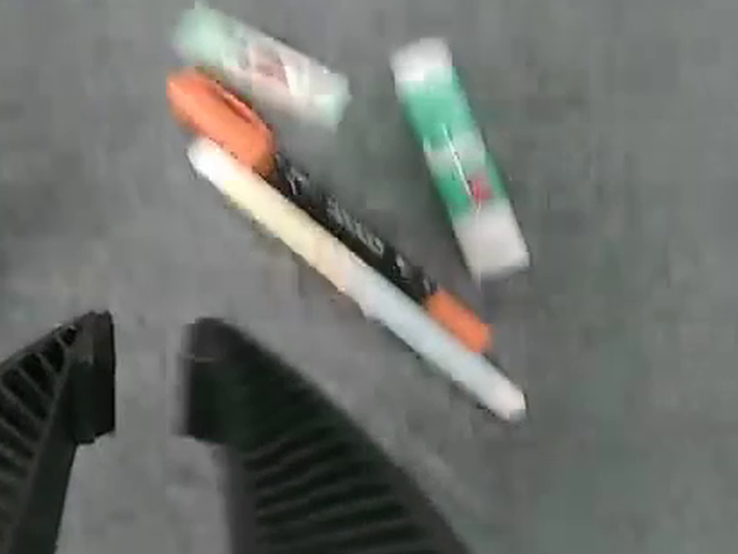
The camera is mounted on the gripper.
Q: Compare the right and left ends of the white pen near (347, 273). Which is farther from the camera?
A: right
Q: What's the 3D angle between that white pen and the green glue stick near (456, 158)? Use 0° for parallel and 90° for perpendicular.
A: 30°
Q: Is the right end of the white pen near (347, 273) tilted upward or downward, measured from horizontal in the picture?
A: down
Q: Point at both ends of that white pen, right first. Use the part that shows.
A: (522, 416) and (191, 145)
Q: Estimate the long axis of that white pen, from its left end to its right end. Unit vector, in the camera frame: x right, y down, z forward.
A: [0.75, 0.63, 0.20]
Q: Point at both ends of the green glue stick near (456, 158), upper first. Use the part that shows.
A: (407, 45) and (507, 274)
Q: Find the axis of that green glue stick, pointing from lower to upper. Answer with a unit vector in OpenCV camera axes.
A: [-0.37, -0.93, -0.03]
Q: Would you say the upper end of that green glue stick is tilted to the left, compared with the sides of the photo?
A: yes
